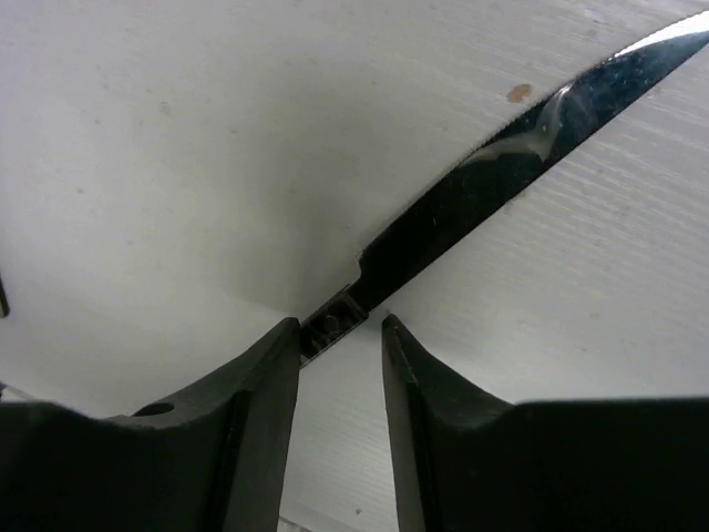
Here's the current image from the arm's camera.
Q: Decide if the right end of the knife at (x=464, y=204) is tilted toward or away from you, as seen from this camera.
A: Toward me.
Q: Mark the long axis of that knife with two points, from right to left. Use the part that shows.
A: (x=700, y=1) and (x=291, y=353)
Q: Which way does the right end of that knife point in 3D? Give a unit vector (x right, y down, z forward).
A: x=0.66, y=-0.60, z=-0.45
